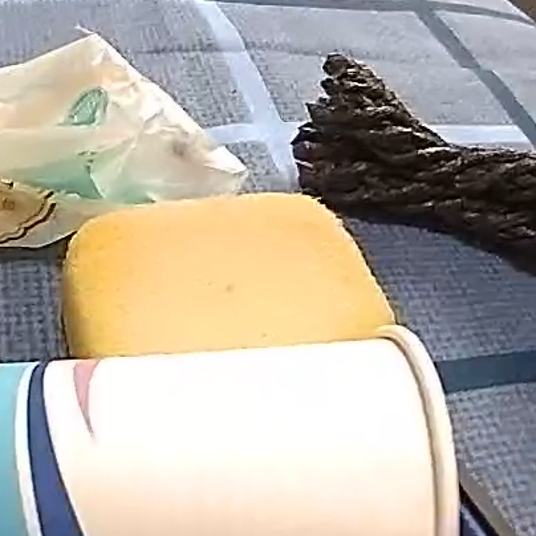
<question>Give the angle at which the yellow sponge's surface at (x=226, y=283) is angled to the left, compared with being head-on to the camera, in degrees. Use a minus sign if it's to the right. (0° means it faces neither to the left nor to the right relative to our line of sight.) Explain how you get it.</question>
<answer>Normal (right, down, forward): (0.19, -0.70, -0.69)
Result: -12</answer>
